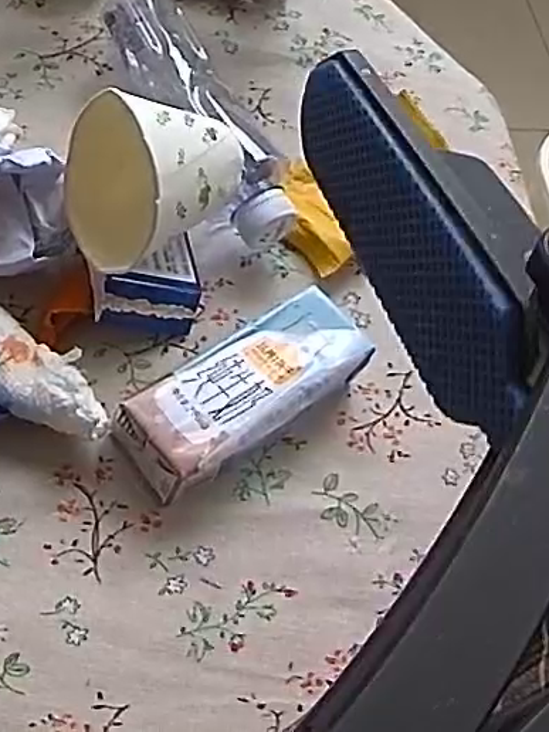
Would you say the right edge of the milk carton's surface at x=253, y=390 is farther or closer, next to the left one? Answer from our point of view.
Farther

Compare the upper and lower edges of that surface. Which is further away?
Upper

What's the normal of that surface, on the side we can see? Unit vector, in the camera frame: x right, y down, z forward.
x=0.24, y=-0.54, z=-0.80

